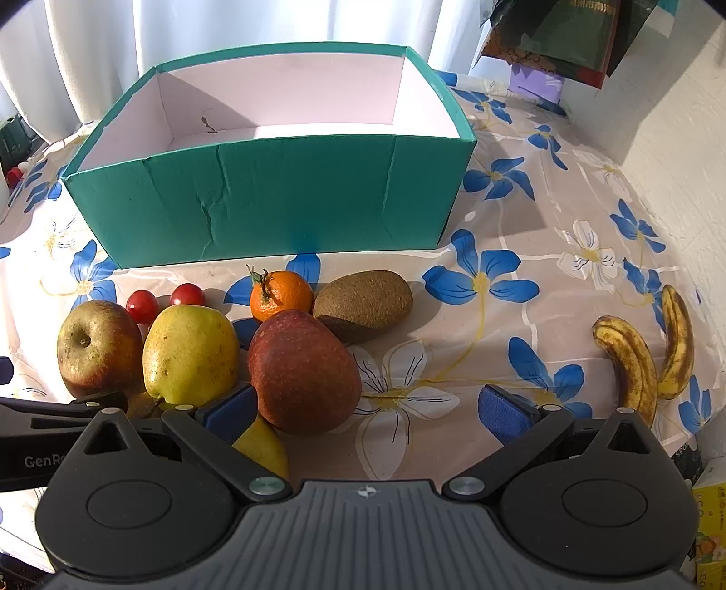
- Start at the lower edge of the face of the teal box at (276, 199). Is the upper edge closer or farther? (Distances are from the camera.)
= Closer
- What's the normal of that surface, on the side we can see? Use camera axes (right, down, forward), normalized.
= x=0.10, y=0.86, z=-0.50
